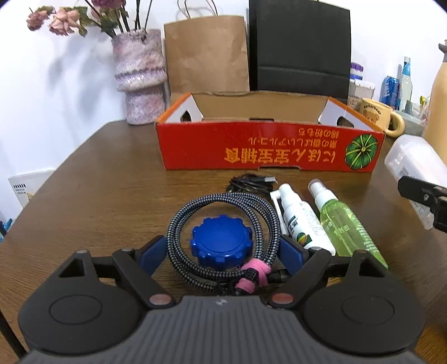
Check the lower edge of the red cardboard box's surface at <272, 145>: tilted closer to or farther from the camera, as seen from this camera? farther
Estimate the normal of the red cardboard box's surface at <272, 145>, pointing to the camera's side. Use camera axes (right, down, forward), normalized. (-0.04, 0.60, -0.80)
